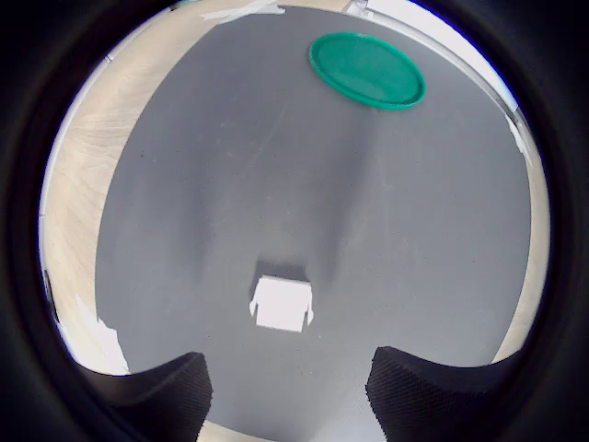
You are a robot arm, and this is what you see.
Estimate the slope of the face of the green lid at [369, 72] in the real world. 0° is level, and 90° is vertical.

2°

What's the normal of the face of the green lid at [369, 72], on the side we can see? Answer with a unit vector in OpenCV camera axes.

x=-0.02, y=-0.06, z=-1.00

